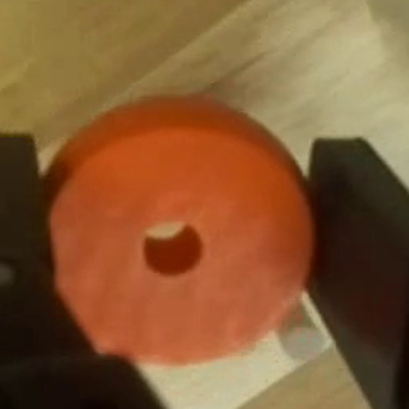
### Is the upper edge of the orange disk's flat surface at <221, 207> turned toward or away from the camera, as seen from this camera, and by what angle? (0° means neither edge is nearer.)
19 degrees toward.

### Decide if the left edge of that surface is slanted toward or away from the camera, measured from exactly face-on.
Toward.

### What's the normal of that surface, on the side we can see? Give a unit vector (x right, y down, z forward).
[0.15, 0.32, -0.94]

